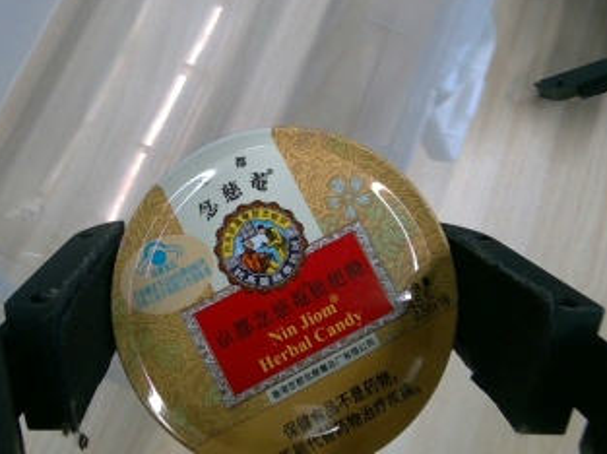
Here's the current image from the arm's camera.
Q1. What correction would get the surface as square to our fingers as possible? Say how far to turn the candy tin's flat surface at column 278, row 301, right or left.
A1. Turn it 2° left.

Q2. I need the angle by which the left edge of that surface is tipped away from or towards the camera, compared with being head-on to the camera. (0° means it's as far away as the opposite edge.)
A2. 7° towards.

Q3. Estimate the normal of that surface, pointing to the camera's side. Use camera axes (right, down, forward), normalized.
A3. [0.17, -0.06, -0.98]

